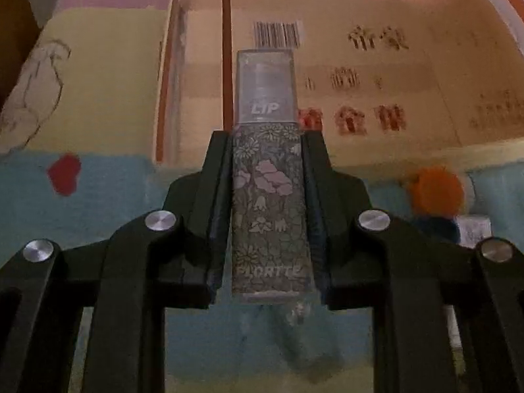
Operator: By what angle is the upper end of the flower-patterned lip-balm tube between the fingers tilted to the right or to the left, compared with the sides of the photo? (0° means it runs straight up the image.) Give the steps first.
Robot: Ends: upper (262, 49); lower (272, 302)
Result: to the left by 2 degrees
